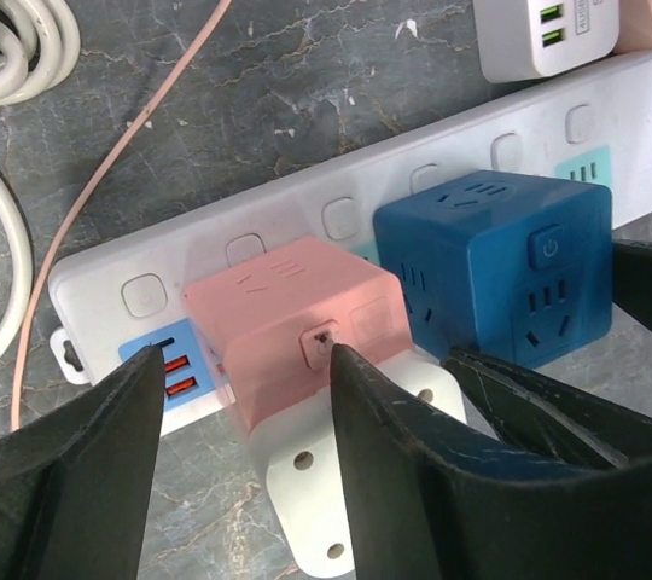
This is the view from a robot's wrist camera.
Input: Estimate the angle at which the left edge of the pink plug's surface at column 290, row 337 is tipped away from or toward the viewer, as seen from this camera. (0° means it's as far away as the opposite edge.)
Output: toward the viewer by 21°
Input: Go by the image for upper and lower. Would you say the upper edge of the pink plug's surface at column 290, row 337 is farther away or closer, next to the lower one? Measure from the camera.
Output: closer
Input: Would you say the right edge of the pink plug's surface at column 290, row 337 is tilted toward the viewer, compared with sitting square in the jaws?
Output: no
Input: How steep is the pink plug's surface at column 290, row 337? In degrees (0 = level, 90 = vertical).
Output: 6°
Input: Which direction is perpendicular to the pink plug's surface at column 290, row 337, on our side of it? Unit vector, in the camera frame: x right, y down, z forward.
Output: [0.41, 0.18, -0.89]
